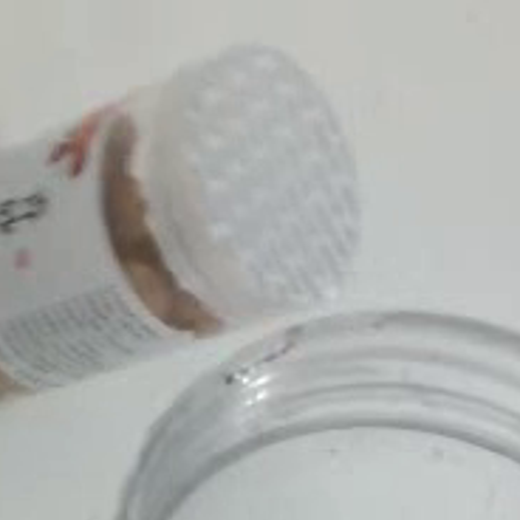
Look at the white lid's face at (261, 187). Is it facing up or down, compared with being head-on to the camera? up
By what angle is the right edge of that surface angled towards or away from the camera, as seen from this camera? away from the camera by 51°
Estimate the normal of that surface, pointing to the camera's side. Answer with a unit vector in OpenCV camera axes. (0.75, -0.24, -0.62)
